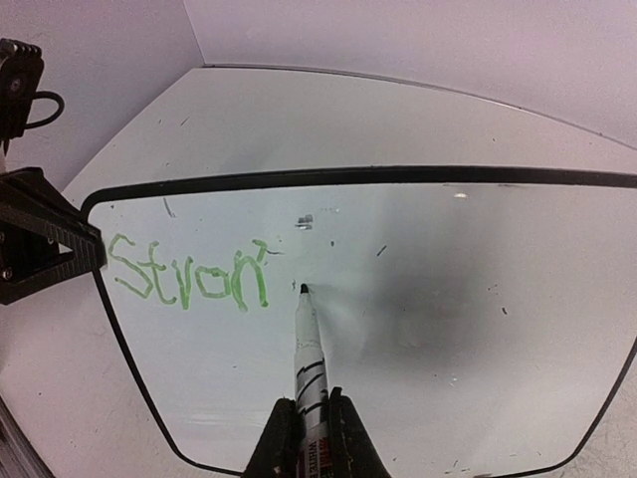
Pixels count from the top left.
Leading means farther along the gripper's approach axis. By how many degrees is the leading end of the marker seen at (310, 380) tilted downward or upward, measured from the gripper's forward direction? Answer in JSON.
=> {"direction": "down", "degrees": 4}
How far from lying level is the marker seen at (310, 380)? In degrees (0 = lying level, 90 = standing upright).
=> 31°
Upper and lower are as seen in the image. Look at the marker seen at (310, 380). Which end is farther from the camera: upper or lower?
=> Upper
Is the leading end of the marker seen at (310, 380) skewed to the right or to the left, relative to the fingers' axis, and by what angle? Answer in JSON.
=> {"direction": "left", "degrees": 3}
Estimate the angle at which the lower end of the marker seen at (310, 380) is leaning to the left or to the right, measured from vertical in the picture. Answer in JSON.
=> {"direction": "right", "degrees": 4}
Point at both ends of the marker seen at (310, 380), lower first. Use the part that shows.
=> (318, 477) and (303, 284)
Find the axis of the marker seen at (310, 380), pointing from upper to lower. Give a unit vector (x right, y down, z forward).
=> [0.07, 0.38, -0.92]
